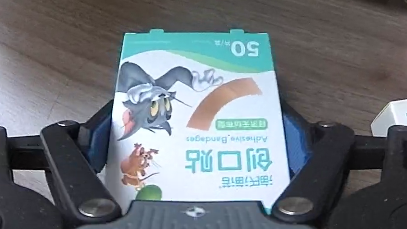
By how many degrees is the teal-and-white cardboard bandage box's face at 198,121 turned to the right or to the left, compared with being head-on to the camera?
0°

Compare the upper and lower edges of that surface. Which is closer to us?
the lower edge

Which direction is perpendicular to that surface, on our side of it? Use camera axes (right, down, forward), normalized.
x=0.02, y=-0.44, z=-0.90

